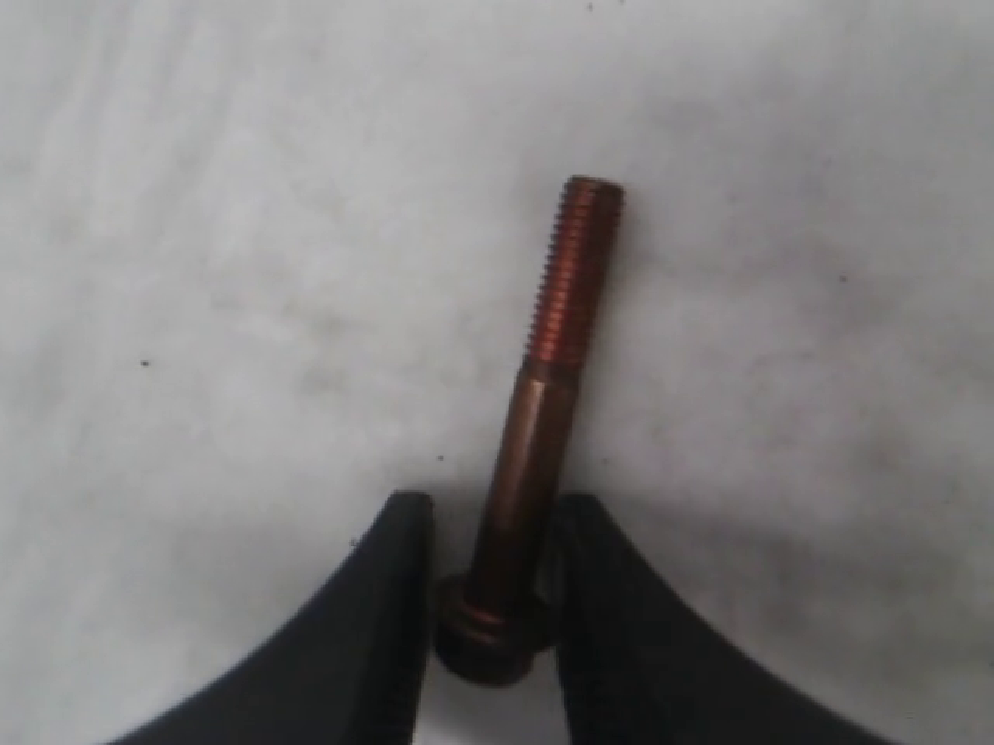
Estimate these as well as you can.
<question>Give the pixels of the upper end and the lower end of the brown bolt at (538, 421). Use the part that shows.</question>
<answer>(597, 179) and (475, 681)</answer>
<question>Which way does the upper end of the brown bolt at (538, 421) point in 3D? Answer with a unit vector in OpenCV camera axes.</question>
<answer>(0.23, -0.97, -0.12)</answer>
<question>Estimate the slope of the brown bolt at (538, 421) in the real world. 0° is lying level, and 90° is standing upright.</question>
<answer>6 degrees</answer>
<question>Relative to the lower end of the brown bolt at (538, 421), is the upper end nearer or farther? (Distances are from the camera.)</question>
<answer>nearer</answer>
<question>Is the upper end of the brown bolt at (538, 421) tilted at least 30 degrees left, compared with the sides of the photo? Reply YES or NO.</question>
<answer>NO</answer>
